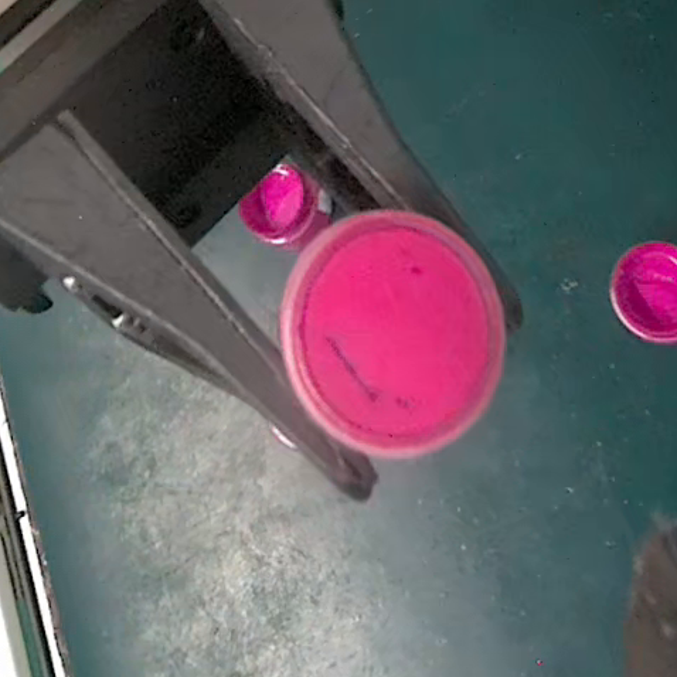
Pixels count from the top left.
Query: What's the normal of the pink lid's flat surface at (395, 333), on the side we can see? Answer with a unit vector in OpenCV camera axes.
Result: [0.12, -0.01, -0.99]
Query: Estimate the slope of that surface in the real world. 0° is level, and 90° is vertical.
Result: 24 deg
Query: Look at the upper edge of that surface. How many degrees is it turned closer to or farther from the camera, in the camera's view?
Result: 1 deg farther
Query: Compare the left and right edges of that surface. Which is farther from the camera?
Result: right
